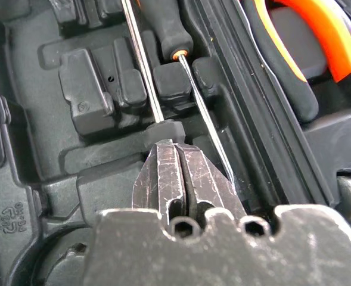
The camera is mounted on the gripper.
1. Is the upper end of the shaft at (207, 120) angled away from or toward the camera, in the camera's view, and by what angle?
away by 13°
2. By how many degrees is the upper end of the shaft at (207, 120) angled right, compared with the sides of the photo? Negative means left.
-22
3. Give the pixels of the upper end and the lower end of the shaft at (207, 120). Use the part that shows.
(180, 55) and (234, 185)
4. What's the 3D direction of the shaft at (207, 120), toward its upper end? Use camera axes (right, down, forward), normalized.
(-0.34, -0.92, 0.17)
